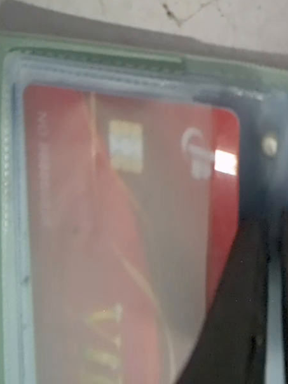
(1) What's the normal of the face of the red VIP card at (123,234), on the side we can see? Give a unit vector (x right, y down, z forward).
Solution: [-0.46, 0.45, -0.76]
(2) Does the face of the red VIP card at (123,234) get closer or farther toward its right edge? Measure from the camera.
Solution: closer
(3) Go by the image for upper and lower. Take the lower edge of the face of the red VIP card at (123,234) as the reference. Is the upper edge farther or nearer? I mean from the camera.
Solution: nearer
